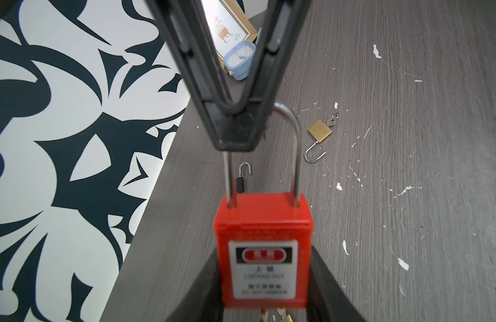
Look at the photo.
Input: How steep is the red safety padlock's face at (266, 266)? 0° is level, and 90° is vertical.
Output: 52 deg
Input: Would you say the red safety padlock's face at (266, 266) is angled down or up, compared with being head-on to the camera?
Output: down
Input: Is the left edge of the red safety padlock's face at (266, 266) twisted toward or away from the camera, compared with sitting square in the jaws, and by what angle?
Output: away from the camera by 1 deg
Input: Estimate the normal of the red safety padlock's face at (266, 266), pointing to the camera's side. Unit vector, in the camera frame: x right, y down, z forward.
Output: x=-0.09, y=0.33, z=-0.94
